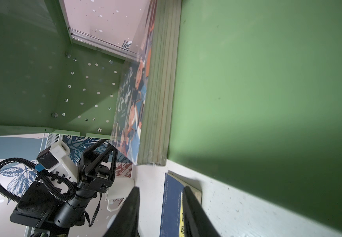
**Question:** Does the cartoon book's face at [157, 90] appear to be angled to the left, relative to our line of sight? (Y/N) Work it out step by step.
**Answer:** Normal (right, down, forward): (0.45, -0.07, -0.89)
Result: N

